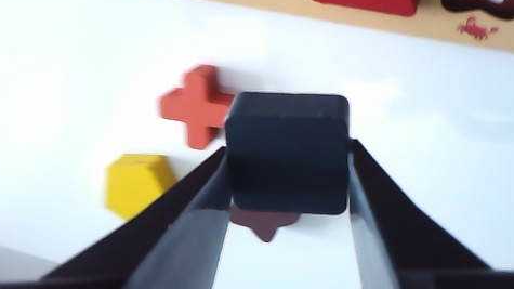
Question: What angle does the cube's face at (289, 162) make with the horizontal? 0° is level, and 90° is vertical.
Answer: 7 degrees

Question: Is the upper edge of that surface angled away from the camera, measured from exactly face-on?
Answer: no

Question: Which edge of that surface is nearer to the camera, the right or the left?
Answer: the right edge

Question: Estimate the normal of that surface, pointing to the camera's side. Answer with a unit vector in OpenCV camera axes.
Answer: (-0.23, 0.54, -0.81)

